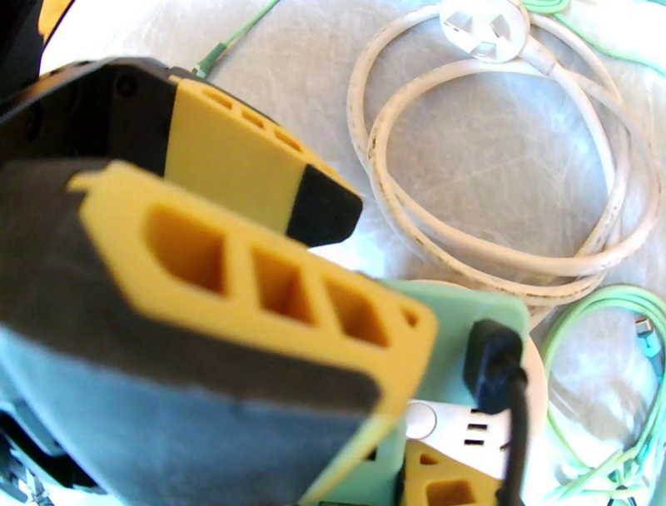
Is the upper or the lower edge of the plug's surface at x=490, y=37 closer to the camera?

the upper edge

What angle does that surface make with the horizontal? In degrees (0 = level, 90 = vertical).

54 deg

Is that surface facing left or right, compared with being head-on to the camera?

left

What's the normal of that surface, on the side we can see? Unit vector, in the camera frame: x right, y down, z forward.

[-0.63, 0.69, -0.37]

